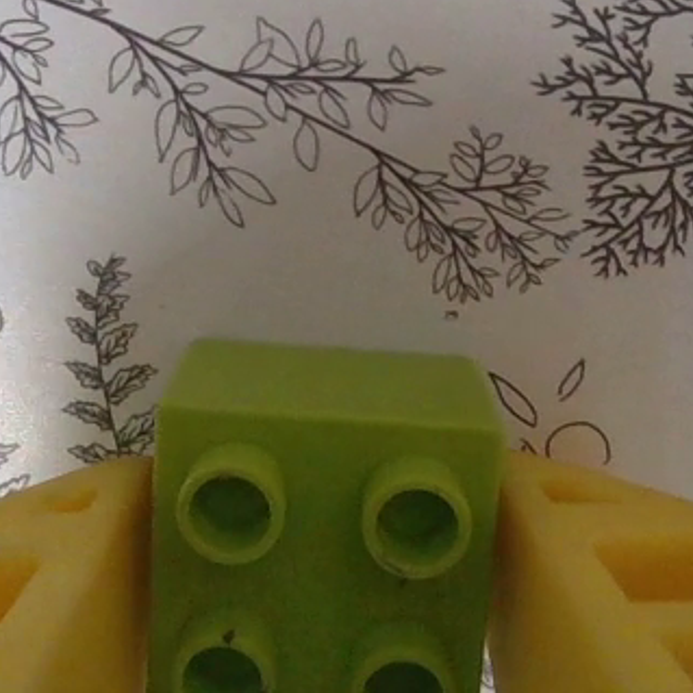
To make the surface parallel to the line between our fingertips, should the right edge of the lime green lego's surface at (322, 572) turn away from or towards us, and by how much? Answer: Turn it 2° away from us
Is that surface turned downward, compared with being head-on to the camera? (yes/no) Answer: Yes
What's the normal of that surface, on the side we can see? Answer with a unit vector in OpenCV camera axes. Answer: (0.01, 0.28, -0.96)
